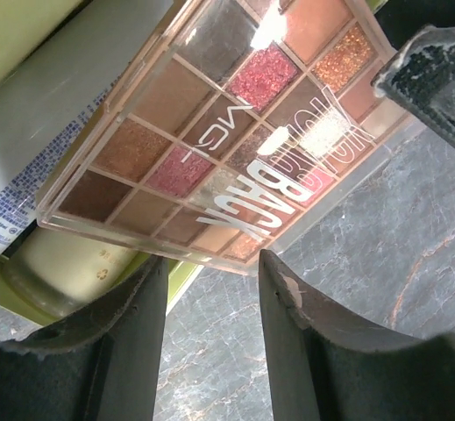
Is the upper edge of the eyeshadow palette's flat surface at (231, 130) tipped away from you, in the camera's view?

no

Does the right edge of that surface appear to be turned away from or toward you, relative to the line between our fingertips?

away from me

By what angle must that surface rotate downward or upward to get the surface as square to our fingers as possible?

turn it 5 degrees downward

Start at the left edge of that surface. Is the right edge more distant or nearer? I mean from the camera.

more distant

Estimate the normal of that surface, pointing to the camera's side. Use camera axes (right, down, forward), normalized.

[0.40, 0.66, -0.63]

